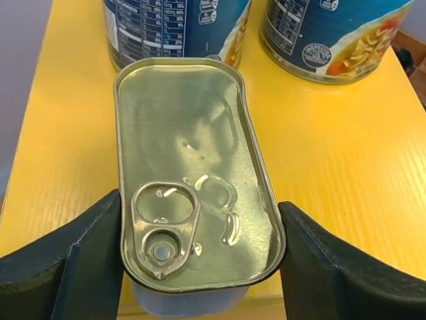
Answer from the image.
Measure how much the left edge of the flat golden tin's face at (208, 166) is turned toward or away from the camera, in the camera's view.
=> toward by 4°
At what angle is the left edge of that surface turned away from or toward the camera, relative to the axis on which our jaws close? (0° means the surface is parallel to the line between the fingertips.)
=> toward by 3°
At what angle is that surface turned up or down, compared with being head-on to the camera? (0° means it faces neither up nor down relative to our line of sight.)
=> up by 35°
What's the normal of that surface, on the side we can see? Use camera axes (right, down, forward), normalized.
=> (0.07, -0.59, -0.81)
